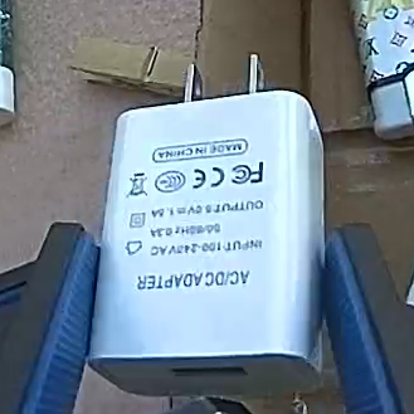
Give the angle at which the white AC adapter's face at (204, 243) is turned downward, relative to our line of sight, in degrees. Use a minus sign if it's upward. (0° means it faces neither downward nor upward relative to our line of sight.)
-19

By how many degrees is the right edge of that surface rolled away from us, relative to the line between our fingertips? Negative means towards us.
-16

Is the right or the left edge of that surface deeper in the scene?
The left edge.

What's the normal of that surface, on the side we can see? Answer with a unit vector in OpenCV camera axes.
x=-0.28, y=-0.35, z=-0.90

